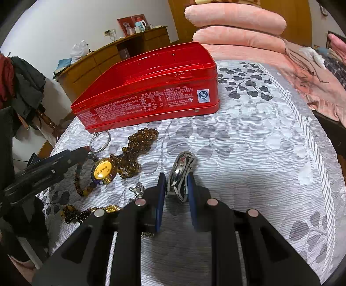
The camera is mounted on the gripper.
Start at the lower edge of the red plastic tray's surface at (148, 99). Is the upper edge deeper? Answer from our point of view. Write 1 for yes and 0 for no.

0

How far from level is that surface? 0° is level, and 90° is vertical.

89°

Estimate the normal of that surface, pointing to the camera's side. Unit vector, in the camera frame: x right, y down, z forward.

(-0.06, 0.76, -0.65)

